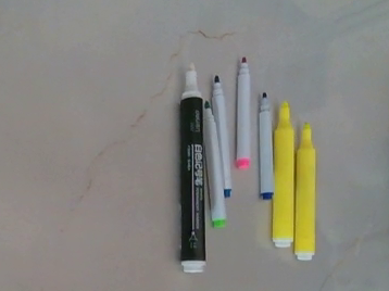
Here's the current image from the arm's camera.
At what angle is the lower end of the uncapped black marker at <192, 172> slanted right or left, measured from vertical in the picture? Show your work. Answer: Ends: lower <193, 273>; upper <190, 64>
Result: right by 1°
